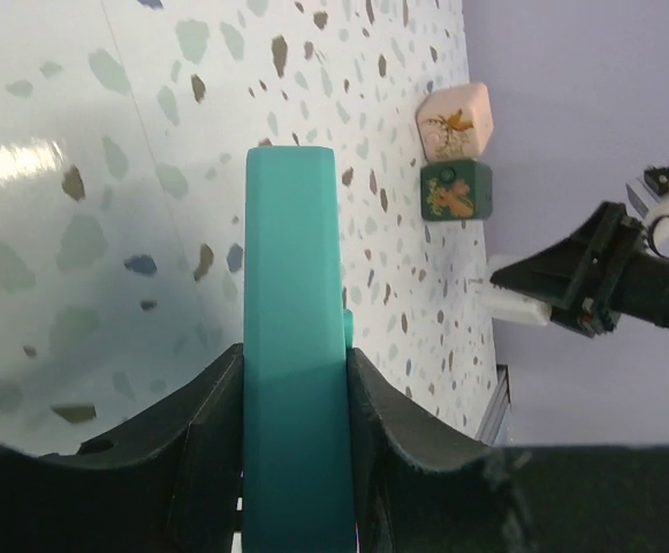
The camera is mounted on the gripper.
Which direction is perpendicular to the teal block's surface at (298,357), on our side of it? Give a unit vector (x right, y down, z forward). (0.10, -0.31, -0.95)
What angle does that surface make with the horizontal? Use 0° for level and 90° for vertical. 54°.
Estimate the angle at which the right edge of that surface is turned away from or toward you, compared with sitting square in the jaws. Away from me by 3°.
